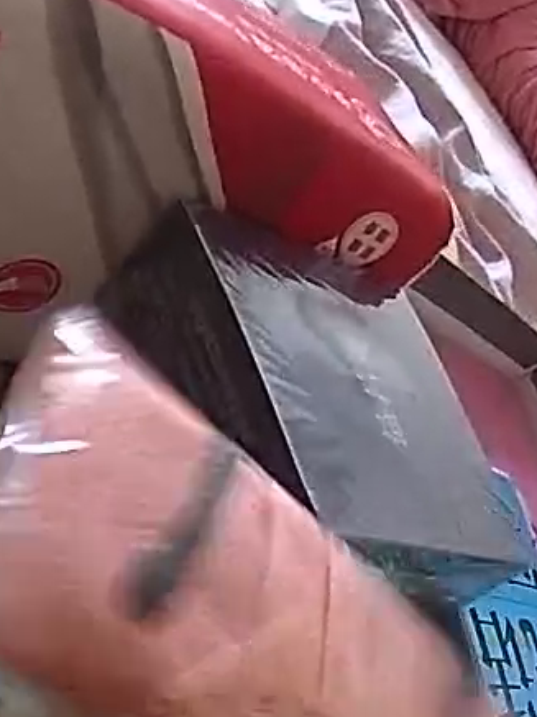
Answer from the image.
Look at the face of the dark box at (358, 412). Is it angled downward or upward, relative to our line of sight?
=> upward
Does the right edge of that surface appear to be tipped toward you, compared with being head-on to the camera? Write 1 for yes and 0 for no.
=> 0
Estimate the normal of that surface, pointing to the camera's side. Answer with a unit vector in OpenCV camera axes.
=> (0.66, -0.58, -0.47)
